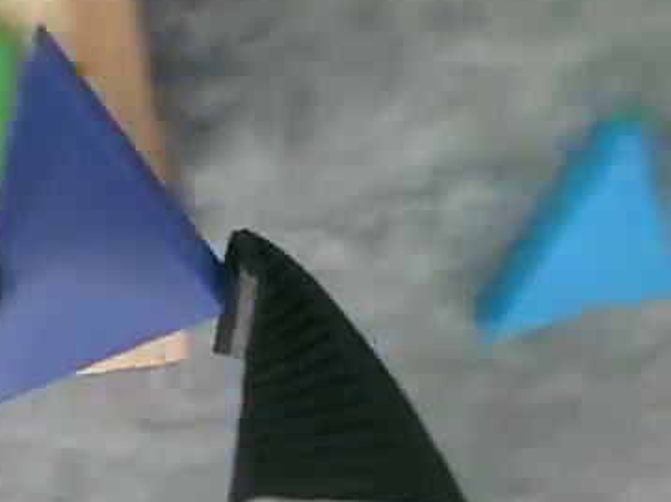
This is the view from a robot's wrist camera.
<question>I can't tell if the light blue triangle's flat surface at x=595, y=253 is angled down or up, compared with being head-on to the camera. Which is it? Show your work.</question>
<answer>Normal (right, down, forward): (0.24, 0.68, -0.69)
Result: down</answer>
